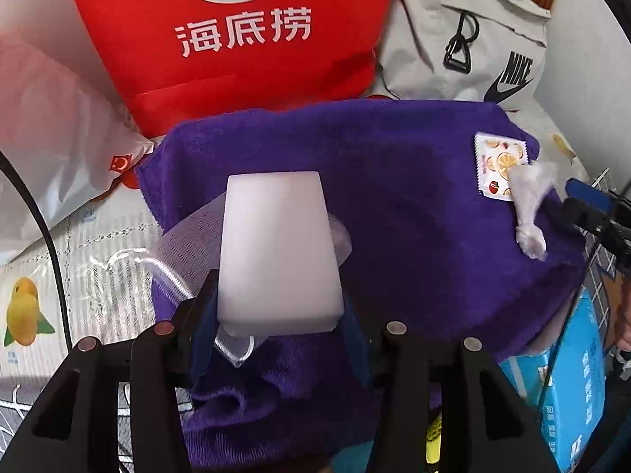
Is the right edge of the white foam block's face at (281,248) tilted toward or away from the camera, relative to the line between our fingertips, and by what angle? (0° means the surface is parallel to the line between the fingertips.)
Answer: Away by 3°.
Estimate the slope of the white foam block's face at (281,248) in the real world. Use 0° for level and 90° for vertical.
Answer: 11°.
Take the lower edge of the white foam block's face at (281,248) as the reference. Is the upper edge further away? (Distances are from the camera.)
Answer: Yes.
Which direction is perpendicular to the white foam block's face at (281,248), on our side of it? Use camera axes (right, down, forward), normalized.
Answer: x=0.18, y=-0.52, z=-0.84
